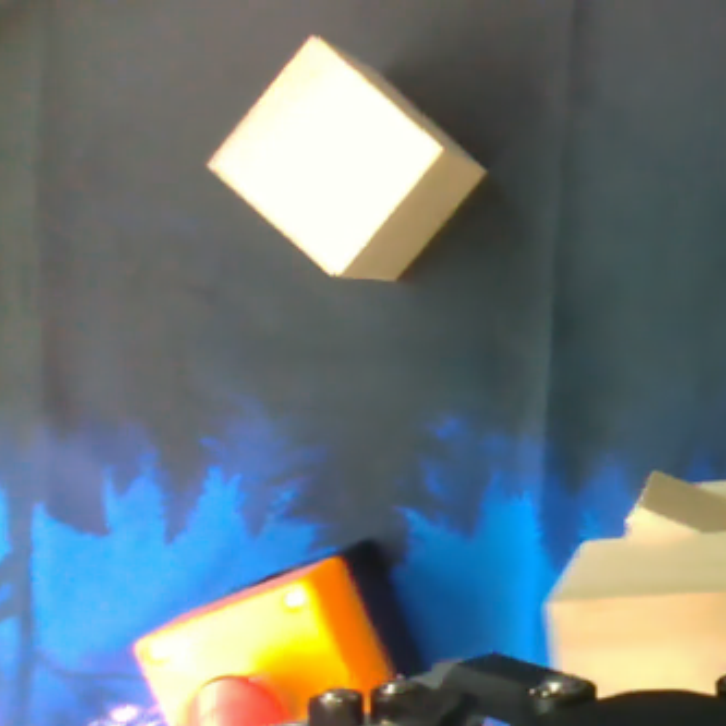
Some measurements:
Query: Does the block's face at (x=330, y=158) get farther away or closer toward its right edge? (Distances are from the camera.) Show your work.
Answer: Normal (right, down, forward): (-0.36, 0.08, -0.93)
Result: Closer.
